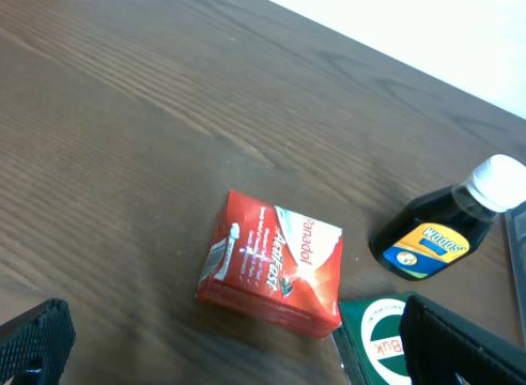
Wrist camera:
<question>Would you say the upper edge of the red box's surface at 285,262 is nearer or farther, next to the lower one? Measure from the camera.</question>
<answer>farther</answer>
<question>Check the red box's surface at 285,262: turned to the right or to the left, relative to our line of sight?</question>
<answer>right</answer>
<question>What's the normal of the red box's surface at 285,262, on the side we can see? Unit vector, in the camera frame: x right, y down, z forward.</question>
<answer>[0.40, -0.55, -0.73]</answer>
